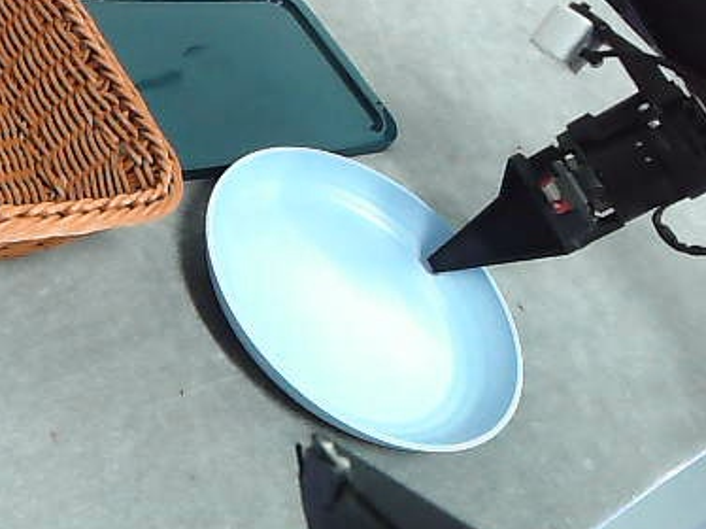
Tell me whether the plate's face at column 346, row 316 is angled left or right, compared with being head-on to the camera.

Right

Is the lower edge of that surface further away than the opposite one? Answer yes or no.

No

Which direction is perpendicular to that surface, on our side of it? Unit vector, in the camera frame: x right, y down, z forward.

x=0.57, y=-0.57, z=-0.59

